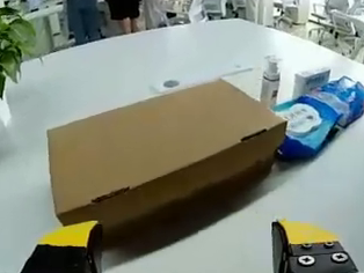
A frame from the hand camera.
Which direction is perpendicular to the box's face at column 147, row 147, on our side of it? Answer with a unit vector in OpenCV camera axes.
x=-0.05, y=-0.77, z=-0.63
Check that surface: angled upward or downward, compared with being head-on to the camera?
Up.
